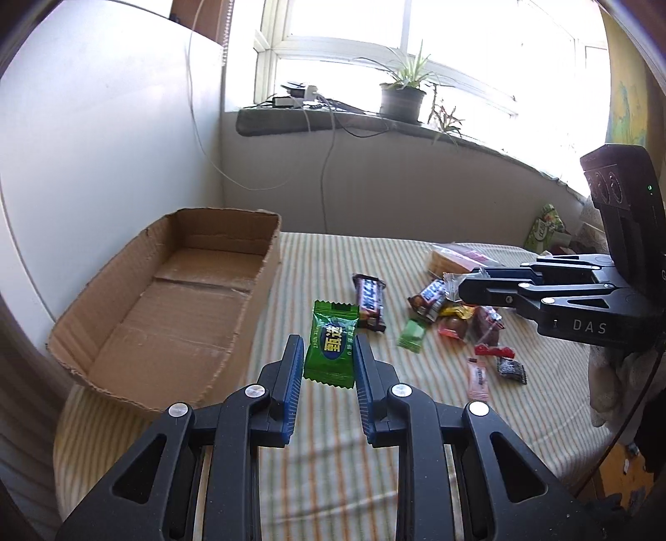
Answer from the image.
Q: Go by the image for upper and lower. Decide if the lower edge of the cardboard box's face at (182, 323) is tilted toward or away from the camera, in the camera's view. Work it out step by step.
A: Normal (right, down, forward): x=0.11, y=-0.81, z=-0.57
Result: Toward.
